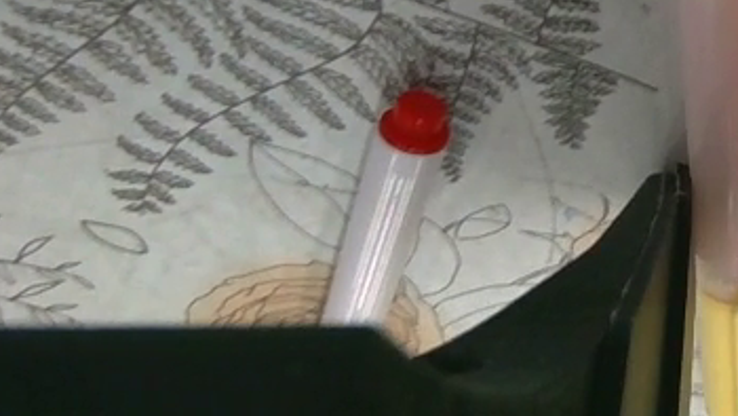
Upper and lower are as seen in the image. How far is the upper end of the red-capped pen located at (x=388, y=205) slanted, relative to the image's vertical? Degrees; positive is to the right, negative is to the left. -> 17
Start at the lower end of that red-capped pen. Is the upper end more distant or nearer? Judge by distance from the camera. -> Nearer.
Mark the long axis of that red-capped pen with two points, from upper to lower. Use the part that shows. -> (x=424, y=88) and (x=349, y=329)
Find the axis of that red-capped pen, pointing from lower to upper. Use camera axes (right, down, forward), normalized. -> (0.18, -0.71, -0.68)
